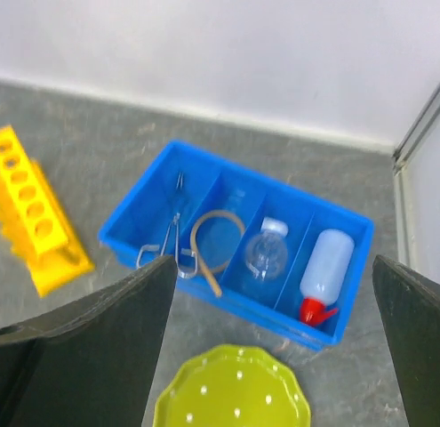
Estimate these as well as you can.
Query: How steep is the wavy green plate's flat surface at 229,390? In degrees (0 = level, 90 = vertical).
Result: 2°
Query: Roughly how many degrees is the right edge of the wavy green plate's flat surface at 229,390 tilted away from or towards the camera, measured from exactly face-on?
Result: away from the camera by 1°
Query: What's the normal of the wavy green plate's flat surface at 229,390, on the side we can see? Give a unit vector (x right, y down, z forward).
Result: x=-0.01, y=-0.47, z=-0.88
